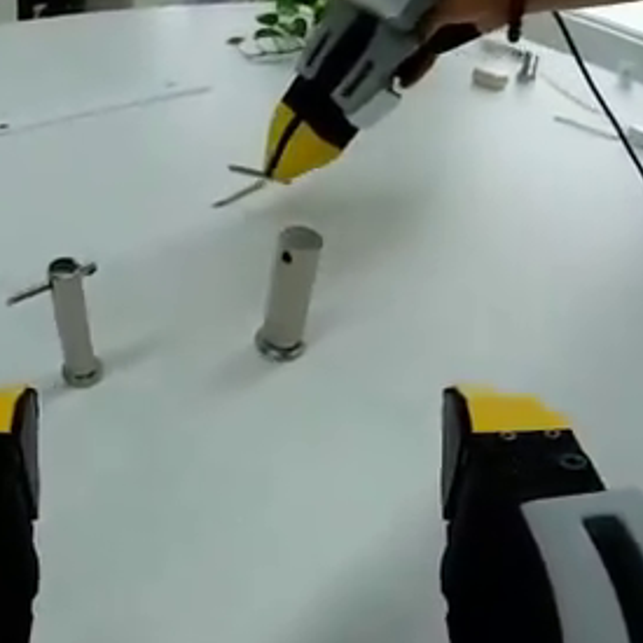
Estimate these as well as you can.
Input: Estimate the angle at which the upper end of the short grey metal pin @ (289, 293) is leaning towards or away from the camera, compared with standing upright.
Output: 0°
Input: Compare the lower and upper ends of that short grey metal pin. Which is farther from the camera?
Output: Lower
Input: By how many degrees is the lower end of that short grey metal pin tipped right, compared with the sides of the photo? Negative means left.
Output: -10
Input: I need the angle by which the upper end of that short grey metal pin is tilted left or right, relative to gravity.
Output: 1° left
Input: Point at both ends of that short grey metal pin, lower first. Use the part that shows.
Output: (277, 360) and (301, 226)
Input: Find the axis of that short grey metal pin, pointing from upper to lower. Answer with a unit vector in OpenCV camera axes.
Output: x=-0.17, y=0.72, z=0.67
